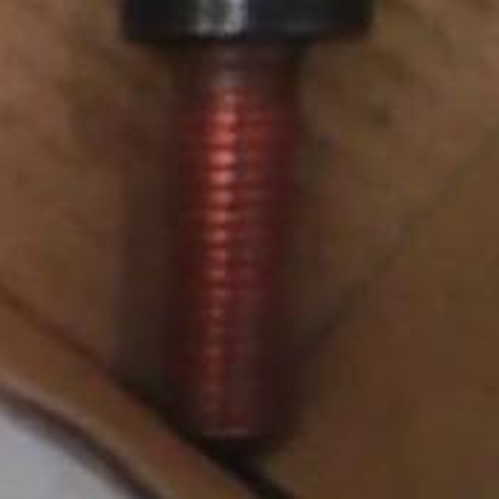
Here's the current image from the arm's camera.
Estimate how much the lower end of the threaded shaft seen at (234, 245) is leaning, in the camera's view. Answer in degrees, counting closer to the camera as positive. -7
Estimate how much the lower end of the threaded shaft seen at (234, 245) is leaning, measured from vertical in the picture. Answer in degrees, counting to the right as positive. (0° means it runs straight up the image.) -2
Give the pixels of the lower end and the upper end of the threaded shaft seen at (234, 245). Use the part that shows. (227, 447) and (242, 44)
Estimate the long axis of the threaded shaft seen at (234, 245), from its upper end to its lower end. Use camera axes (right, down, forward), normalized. [-0.04, 0.99, 0.12]
